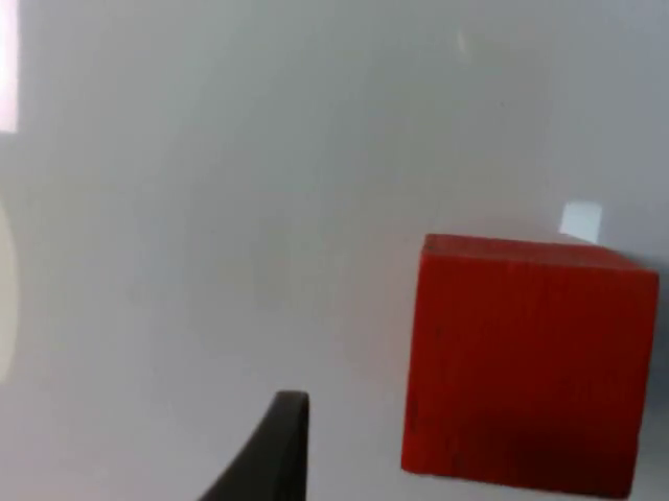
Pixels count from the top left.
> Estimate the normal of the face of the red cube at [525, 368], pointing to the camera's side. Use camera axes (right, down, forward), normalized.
[-0.19, 0.05, -0.98]
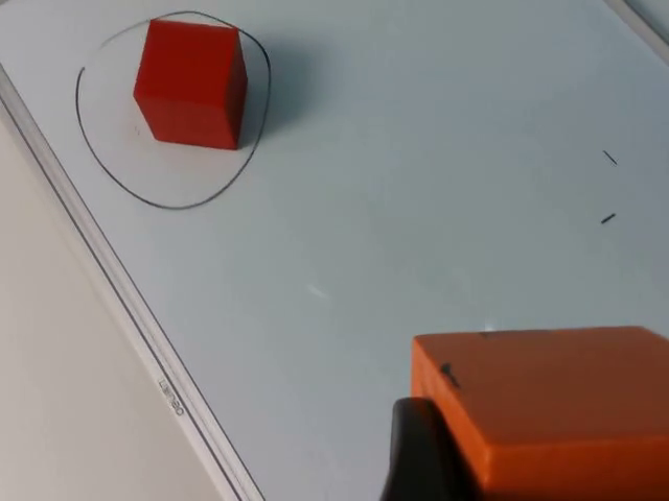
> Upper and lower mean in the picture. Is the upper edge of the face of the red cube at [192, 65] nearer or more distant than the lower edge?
more distant
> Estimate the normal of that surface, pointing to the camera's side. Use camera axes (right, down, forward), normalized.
[0.01, -0.22, -0.98]
